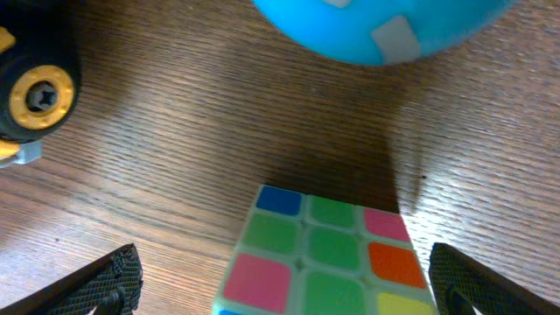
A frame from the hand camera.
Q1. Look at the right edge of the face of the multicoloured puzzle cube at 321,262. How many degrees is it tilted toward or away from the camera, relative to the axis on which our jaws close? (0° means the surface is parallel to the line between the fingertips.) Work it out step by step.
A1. Normal (right, down, forward): [0.17, -0.90, -0.41]
Line between the fingertips: [1.00, 0.01, 0.00]
Result: 9° away

